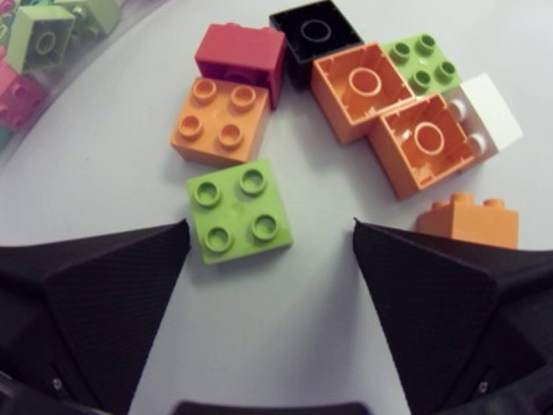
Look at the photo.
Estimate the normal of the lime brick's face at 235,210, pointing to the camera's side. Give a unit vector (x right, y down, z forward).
x=0.05, y=-0.10, z=-0.99
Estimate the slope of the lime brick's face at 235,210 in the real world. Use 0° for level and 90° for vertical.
6°
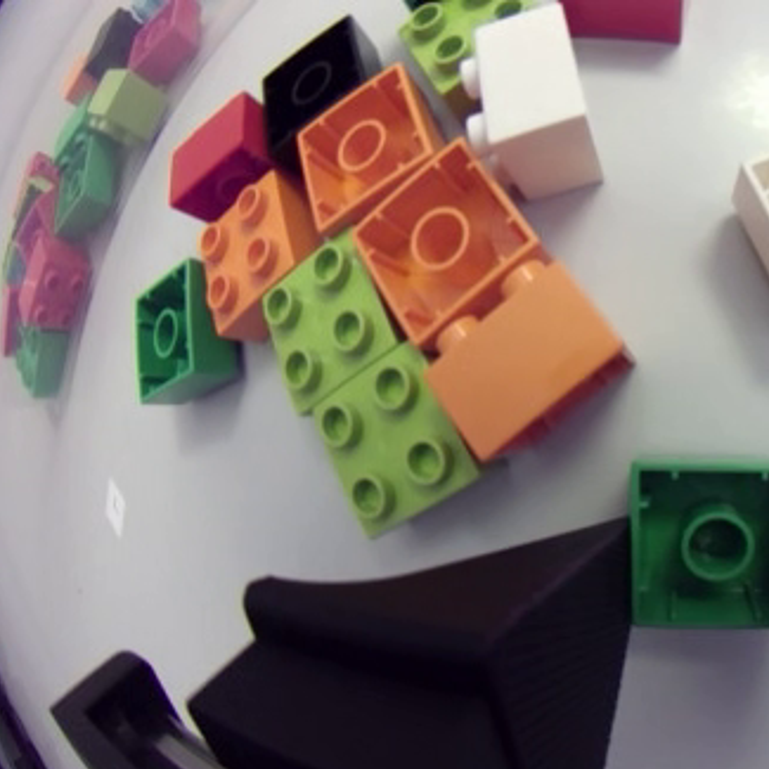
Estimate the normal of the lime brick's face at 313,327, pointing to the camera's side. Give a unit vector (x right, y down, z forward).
x=-0.51, y=-0.02, z=-0.86
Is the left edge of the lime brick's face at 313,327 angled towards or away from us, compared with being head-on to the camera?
away from us
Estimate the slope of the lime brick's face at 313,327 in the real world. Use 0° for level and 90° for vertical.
1°
